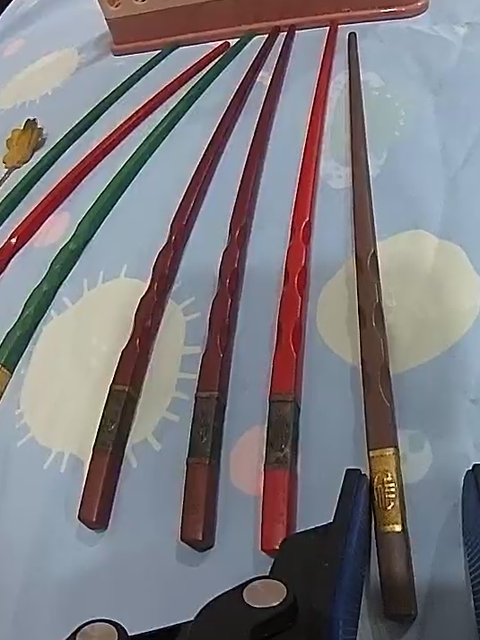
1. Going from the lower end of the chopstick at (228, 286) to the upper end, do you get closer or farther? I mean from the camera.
Farther
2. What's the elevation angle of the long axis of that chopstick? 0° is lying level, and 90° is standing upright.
1 degree
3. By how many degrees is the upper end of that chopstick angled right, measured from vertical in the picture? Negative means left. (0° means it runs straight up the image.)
10
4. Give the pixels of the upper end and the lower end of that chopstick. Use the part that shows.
(292, 28) and (196, 549)
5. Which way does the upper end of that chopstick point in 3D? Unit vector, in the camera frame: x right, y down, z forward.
x=0.13, y=-0.83, z=0.54
